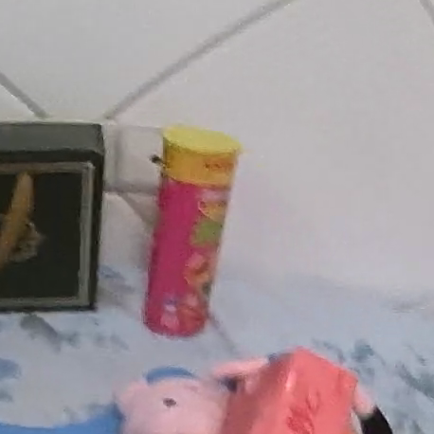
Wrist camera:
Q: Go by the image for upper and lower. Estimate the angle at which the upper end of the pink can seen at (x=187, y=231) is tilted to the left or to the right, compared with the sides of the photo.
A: 9° right
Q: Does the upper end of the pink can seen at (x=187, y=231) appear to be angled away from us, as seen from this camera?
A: no
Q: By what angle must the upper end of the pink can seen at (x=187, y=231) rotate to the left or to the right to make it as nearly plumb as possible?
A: 0°
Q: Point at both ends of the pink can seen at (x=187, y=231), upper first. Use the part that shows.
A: (x=203, y=128) and (x=170, y=335)
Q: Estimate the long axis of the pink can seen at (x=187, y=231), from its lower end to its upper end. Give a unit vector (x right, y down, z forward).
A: [0.17, -0.89, -0.41]
